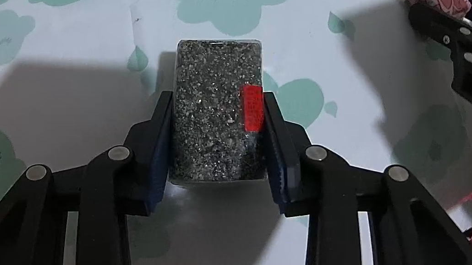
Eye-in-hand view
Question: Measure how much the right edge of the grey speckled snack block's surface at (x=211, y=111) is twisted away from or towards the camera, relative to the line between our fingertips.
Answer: 0 degrees

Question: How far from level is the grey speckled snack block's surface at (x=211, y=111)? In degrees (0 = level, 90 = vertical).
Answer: 2 degrees

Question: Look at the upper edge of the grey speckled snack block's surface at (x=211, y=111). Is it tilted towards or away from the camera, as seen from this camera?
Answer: Away from the camera

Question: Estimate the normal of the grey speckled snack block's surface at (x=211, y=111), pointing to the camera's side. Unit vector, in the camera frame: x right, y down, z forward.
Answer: x=0.07, y=-0.15, z=-0.99

